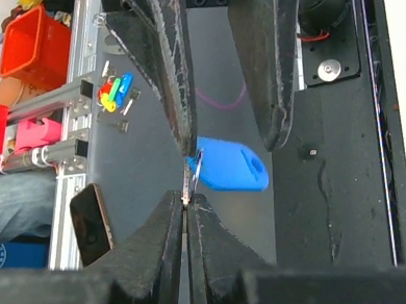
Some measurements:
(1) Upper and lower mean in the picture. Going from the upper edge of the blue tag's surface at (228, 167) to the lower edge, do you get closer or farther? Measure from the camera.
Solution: Closer.
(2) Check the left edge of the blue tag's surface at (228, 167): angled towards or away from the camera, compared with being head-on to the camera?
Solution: Towards.
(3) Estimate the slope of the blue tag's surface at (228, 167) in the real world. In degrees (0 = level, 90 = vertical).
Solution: 65 deg.
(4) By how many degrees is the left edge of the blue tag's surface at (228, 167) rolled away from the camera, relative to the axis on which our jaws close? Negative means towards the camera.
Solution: -27
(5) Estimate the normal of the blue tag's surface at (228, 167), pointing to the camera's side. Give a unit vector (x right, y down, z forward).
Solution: x=0.47, y=-0.49, z=-0.73
